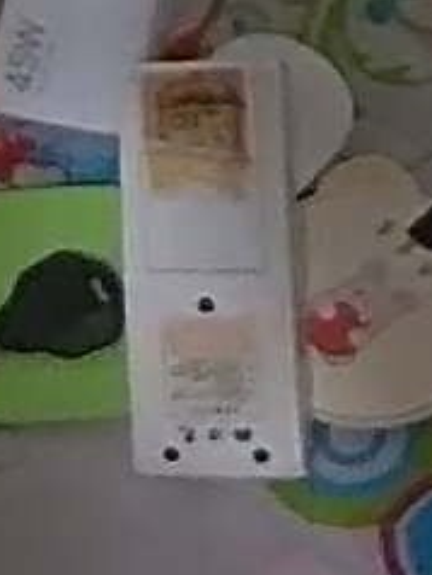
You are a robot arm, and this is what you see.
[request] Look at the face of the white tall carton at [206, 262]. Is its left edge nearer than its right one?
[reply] No
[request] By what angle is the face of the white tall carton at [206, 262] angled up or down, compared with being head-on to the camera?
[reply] Down by 1 degree
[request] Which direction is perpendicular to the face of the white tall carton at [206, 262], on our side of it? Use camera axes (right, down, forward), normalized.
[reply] (-0.19, 0.03, -0.98)
